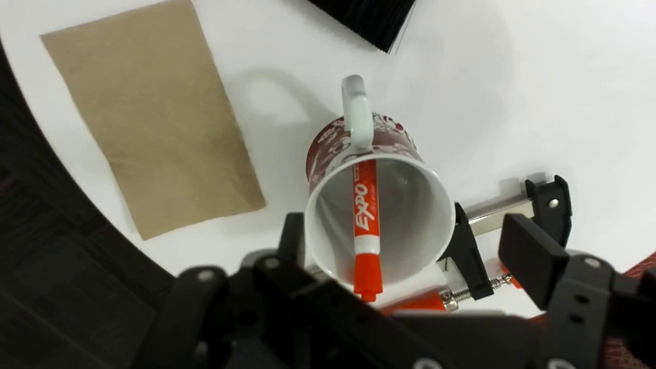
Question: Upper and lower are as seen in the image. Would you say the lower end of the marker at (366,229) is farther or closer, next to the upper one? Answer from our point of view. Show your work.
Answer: Ends: lower (369,301); upper (364,160)
Axis, upper to lower (right, down, forward): x=-0.01, y=0.92, z=-0.39
Result: Closer.

